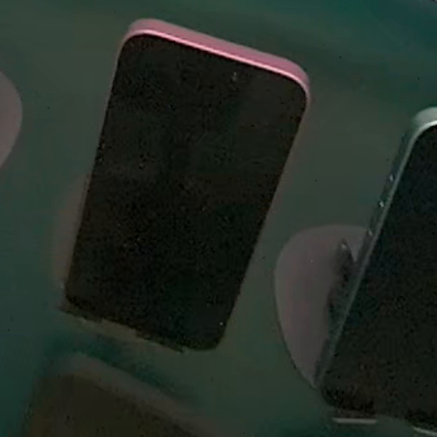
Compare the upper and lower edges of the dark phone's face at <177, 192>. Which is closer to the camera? The upper edge
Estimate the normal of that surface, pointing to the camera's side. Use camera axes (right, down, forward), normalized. (-0.11, 0.71, -0.69)
